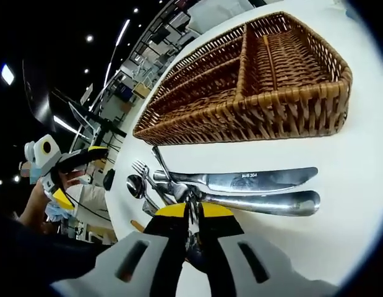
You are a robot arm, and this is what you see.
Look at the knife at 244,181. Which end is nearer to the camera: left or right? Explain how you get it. Ends: right 317,176; left 169,178
Axis, left to right (right, down, forward): (0.70, -0.13, -0.71)
Result: Right.
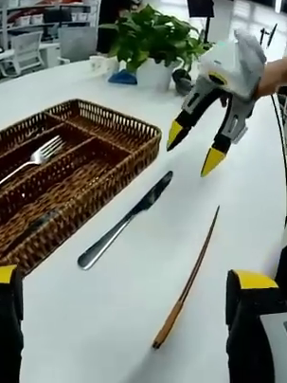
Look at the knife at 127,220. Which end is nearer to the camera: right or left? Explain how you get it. Ends: right 173,173; left 79,265
Axis, left to right (right, down, forward): (0.57, -0.54, 0.61)
Result: Left.
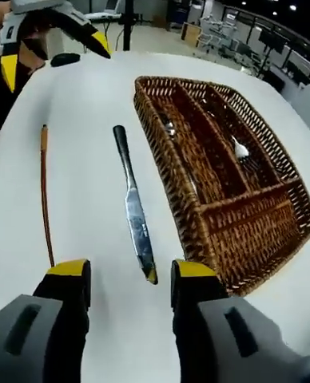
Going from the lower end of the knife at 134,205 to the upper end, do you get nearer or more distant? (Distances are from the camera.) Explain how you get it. Ends: upper 118,125; lower 150,285
Axis, lower to upper (right, down, forward): (-0.23, -0.89, 0.40)
Result: More distant.
